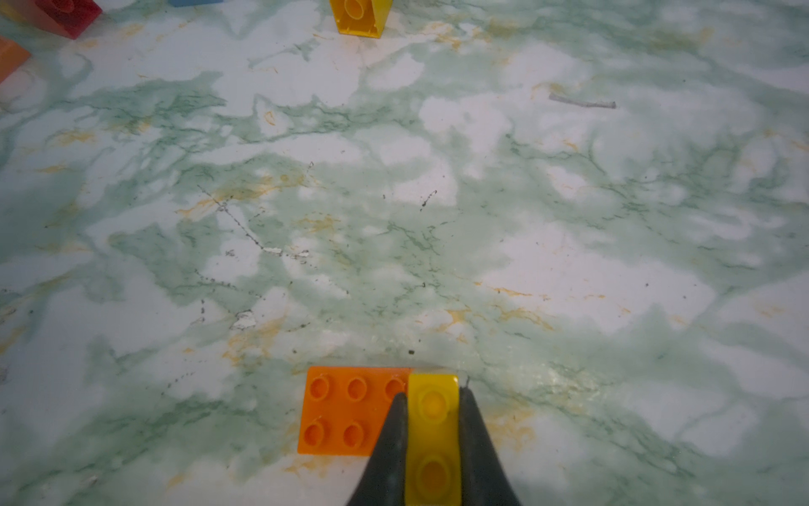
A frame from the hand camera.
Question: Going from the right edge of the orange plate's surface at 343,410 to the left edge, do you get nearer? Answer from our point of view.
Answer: no

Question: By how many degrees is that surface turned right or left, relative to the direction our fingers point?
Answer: 1° left

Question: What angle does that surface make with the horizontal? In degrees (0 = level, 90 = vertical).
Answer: 3°

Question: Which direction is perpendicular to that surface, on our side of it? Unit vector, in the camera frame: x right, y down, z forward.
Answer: [-0.07, -0.27, -0.96]

